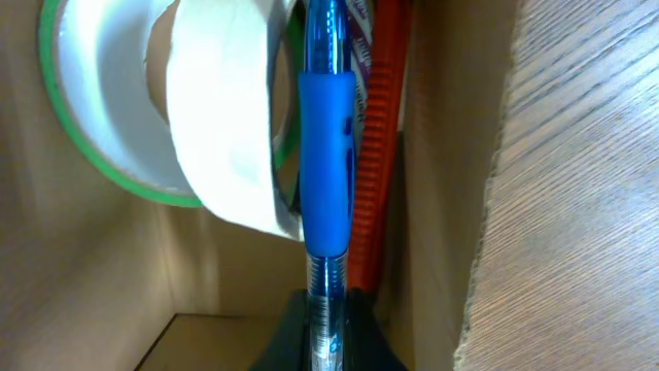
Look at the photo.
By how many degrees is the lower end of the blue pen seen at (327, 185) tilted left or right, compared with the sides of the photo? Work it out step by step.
Ends: lower (326, 370); upper (328, 0)
Result: 0°

